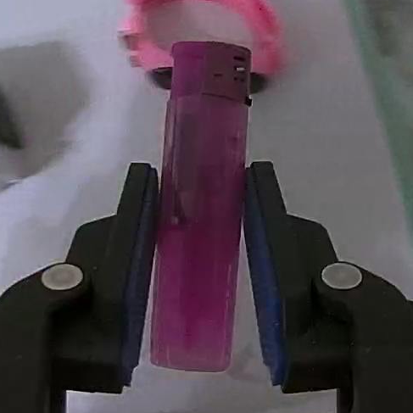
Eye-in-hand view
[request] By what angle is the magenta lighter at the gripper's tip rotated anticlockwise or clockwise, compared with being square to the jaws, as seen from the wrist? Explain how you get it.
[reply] Ends: upper <214, 41>; lower <190, 372>
Axis, lower to upper (right, down, forward): x=0.07, y=-1.00, z=-0.01
Fingers: x=-0.02, y=-0.54, z=0.84
Result: clockwise by 5 degrees
